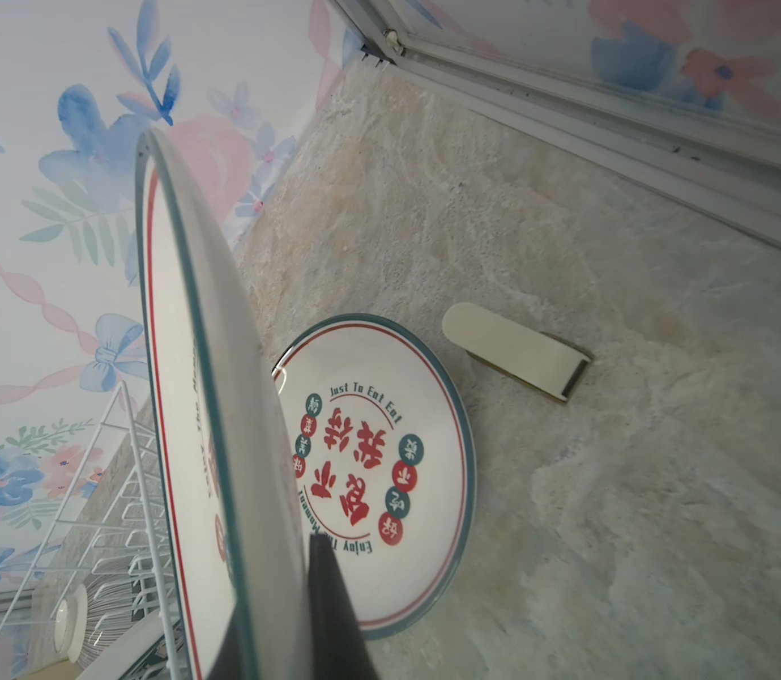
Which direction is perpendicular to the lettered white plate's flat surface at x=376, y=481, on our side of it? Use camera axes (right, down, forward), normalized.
[-0.56, -0.23, -0.79]
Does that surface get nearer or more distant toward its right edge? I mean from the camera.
nearer
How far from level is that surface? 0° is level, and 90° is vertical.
1 degree
